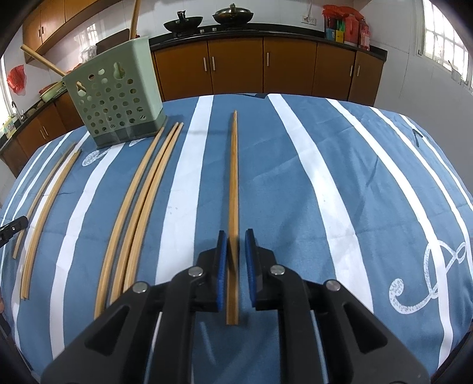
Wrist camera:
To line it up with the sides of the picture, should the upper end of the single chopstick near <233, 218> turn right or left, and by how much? Turn it left by 1 deg.
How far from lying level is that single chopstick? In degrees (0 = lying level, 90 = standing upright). 0 deg.
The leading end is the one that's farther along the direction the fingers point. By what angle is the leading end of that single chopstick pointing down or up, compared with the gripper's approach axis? Up by 36 deg.
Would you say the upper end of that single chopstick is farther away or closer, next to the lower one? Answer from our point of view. Farther away.
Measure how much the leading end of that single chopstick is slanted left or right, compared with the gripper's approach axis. 0 deg.
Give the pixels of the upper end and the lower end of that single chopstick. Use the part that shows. <234, 110> and <232, 324>
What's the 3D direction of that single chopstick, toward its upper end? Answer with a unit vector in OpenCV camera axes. [0.00, -0.77, 0.64]
